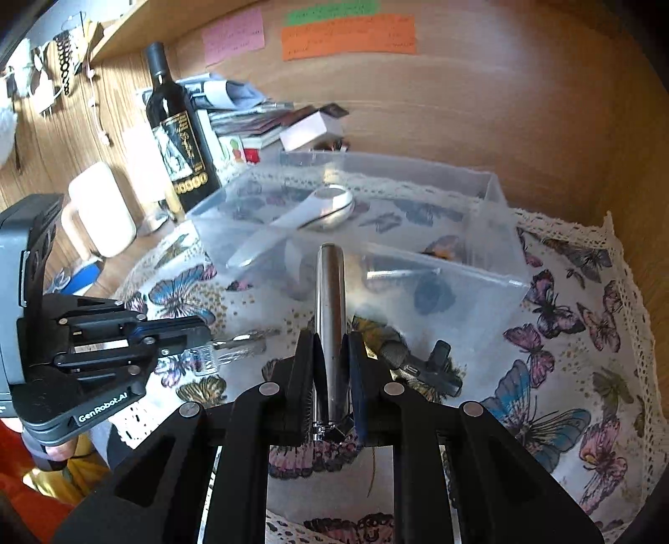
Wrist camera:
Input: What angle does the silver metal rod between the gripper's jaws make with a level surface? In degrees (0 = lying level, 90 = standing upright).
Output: 11 degrees.
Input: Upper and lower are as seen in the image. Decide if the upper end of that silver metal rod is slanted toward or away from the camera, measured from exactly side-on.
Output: Away.
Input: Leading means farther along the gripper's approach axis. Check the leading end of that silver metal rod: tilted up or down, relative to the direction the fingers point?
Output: Up.
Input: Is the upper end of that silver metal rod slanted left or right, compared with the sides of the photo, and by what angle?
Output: Left by 3 degrees.
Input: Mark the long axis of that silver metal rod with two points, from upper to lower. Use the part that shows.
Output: (x=327, y=243) and (x=338, y=428)
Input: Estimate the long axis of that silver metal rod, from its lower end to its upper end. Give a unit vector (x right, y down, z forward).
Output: (-0.06, -0.82, 0.57)
